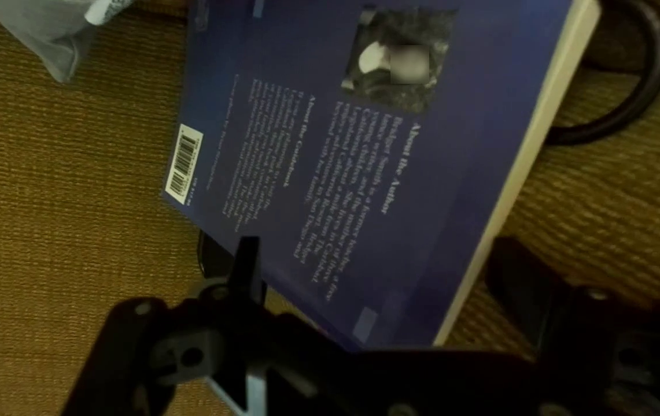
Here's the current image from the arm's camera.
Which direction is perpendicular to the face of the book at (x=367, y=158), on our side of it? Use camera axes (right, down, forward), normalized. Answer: [-0.64, -0.07, -0.77]
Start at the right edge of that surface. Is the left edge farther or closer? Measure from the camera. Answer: Farther
